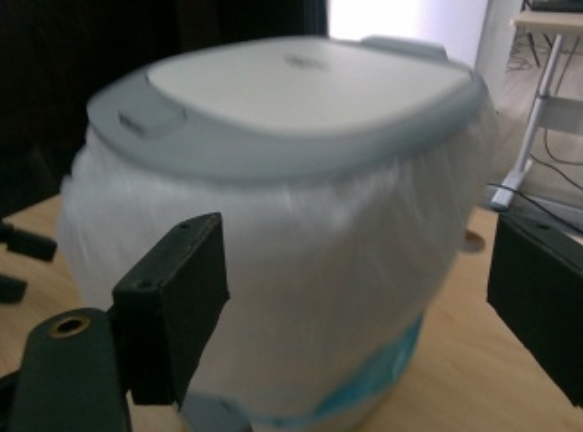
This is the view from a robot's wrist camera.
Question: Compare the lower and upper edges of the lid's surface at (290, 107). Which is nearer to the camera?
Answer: lower

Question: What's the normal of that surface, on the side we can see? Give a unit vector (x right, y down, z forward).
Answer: (-0.05, -0.81, -0.59)

